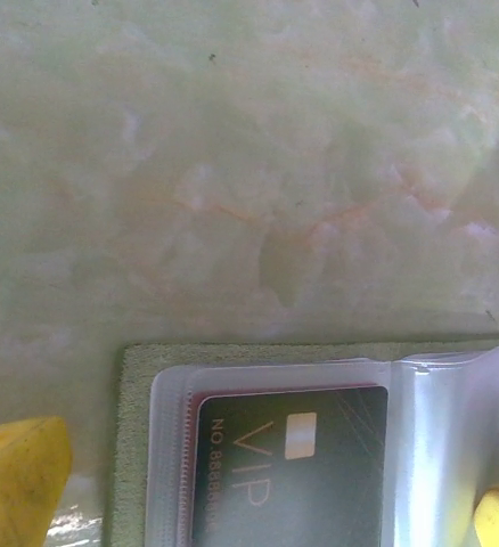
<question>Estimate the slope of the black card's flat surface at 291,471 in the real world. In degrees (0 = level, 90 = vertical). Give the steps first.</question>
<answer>Normal (right, down, forward): [0.39, 0.00, -0.92]
Up: [0.41, 0.01, -0.91]
Result: 1 degree</answer>
